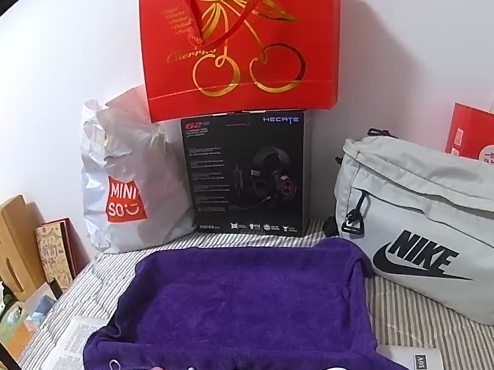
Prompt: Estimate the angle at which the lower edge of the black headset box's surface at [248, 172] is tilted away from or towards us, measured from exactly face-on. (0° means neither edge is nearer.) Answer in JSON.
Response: {"direction": "away", "degrees": 20}

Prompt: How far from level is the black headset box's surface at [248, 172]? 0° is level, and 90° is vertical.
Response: 89°

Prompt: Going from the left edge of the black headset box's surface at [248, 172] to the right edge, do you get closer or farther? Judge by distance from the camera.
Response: Closer

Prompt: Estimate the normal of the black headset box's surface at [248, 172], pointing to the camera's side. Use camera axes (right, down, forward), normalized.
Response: x=-0.29, y=0.36, z=-0.89

